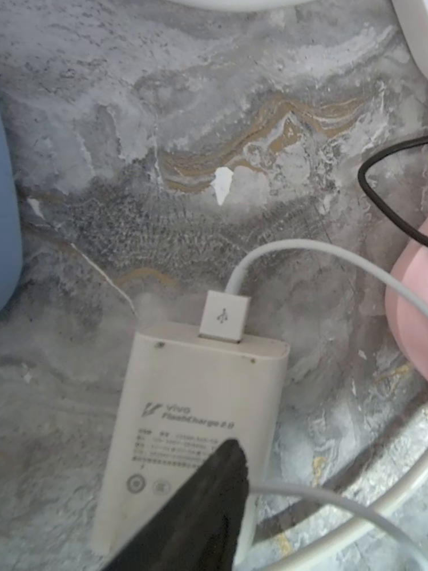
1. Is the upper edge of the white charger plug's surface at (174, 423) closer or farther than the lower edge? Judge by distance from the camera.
closer
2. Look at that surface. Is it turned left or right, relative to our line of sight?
left
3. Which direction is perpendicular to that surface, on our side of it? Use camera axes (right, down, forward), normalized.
[-0.29, 0.09, -0.95]
